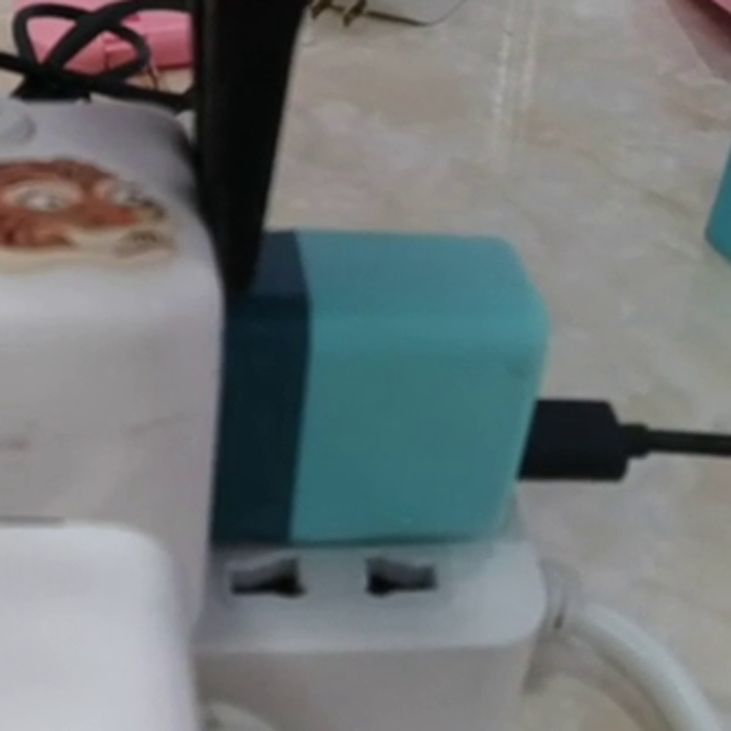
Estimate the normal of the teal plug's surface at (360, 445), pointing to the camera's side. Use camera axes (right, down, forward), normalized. [0.14, 0.57, -0.81]
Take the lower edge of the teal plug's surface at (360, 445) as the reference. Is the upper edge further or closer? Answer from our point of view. closer
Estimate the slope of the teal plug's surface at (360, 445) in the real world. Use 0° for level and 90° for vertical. 85 degrees
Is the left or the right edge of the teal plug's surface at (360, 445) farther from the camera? right
